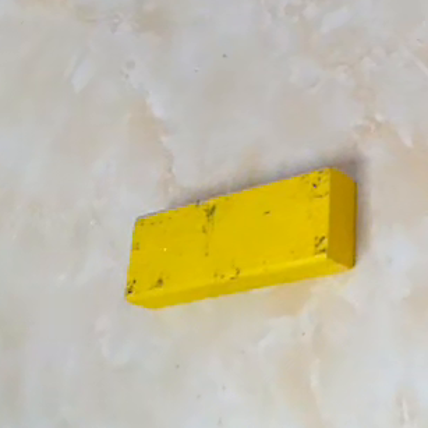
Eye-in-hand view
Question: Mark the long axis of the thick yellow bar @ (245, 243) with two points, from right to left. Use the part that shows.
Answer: (360, 217) and (123, 270)

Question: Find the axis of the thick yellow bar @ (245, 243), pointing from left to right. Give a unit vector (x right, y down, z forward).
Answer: (0.74, -0.16, -0.65)

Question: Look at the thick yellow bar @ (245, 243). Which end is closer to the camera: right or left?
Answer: right

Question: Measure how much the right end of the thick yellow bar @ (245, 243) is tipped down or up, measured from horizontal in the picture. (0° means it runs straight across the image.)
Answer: 13 deg up

